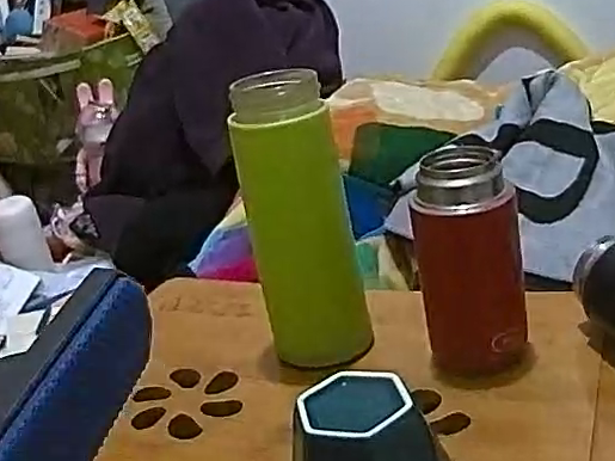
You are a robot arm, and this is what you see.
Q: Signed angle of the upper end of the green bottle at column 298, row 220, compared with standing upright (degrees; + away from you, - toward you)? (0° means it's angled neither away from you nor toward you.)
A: 1
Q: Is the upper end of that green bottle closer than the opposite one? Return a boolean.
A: true
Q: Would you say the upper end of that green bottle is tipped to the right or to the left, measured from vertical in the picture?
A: left
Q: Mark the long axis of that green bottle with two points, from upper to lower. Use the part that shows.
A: column 269, row 71 and column 331, row 367
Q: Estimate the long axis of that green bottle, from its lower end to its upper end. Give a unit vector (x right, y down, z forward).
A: x=-0.18, y=-0.91, z=-0.36
